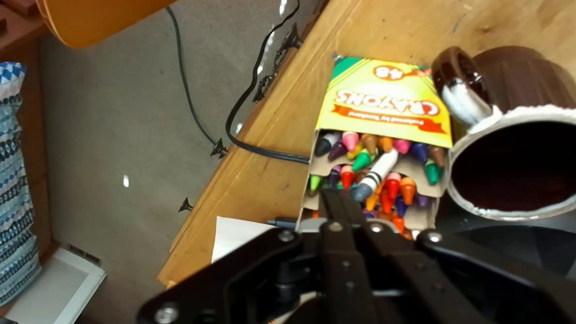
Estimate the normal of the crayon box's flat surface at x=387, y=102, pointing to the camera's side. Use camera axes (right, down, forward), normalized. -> x=-0.02, y=-0.71, z=-0.71
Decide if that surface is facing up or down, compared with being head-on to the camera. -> up
